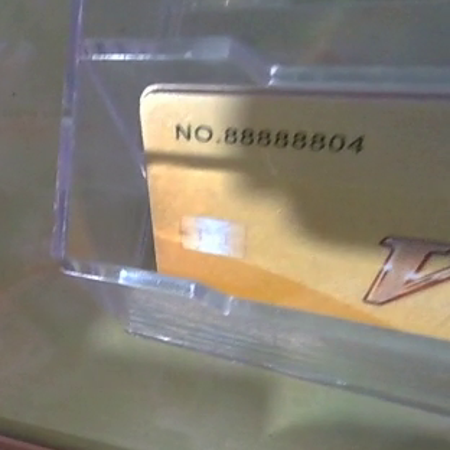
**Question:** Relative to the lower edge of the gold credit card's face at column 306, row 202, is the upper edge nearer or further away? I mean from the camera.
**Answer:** Nearer

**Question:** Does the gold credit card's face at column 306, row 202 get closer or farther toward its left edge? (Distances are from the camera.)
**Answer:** Farther

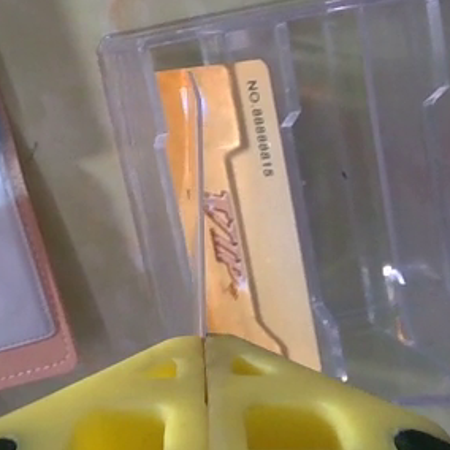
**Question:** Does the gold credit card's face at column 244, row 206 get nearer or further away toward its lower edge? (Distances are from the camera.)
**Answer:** Further away

